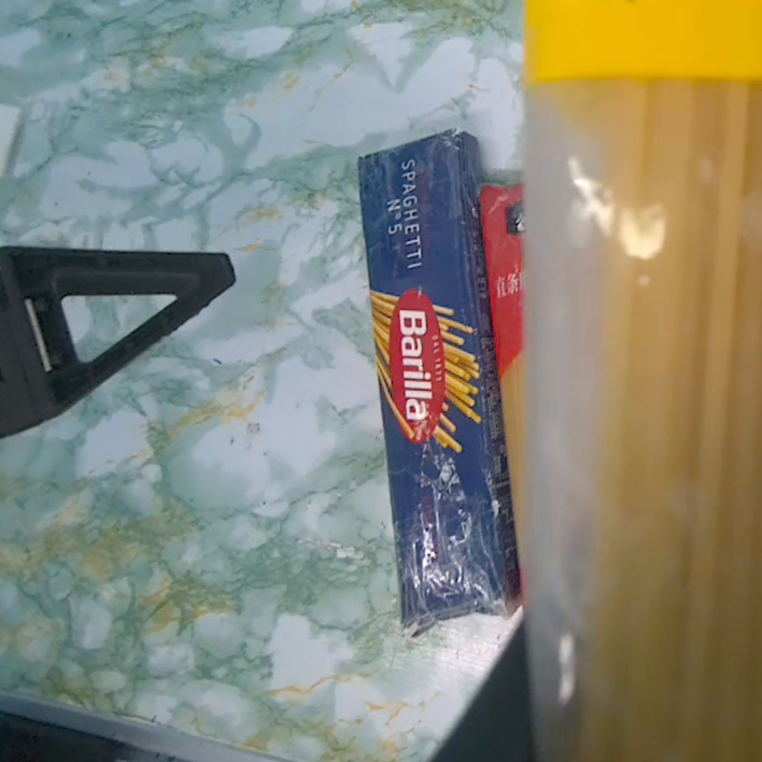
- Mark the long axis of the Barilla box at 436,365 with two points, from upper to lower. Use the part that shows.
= 413,136 and 463,628
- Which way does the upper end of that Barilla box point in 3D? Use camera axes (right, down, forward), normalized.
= [-0.14, -0.98, 0.13]
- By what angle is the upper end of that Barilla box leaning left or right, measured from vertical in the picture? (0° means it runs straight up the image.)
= 6 degrees left
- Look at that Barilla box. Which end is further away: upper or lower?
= upper
